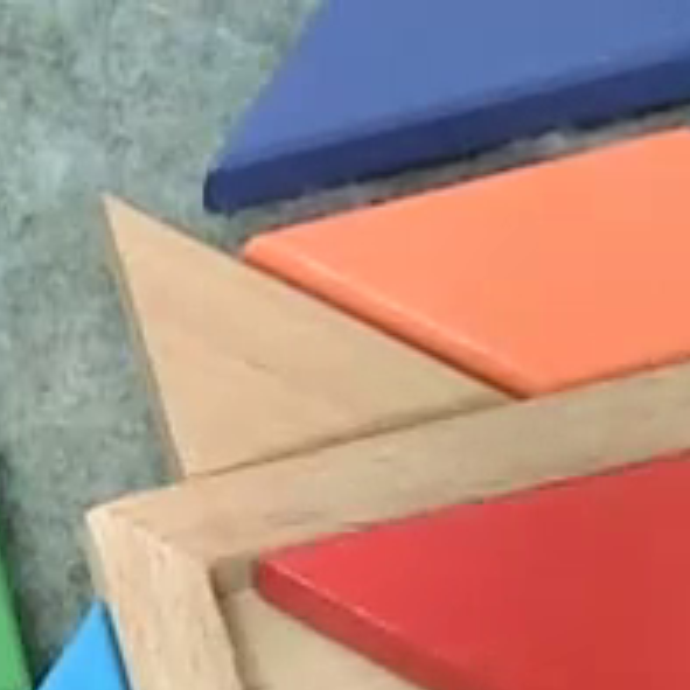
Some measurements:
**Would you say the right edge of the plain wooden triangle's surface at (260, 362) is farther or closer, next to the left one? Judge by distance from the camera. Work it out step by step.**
Normal (right, down, forward): x=0.24, y=-0.56, z=-0.80
Result: farther

